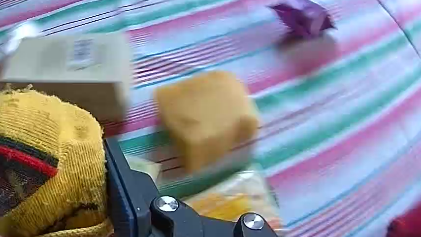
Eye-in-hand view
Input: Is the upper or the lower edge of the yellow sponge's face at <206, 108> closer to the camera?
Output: Lower.
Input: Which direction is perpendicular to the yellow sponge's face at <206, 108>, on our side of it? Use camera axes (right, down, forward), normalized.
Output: (0.11, -0.61, -0.78)
